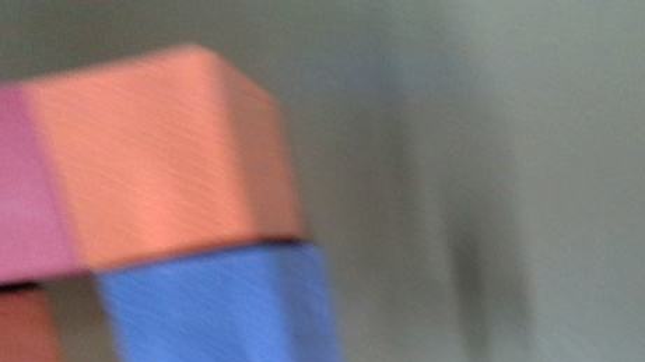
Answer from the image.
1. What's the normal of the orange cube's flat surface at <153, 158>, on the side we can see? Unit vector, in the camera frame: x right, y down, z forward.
[-0.26, -0.09, -0.96]
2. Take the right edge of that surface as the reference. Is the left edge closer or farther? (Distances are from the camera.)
Farther
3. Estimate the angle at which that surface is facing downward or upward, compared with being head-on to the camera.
Upward by 7°
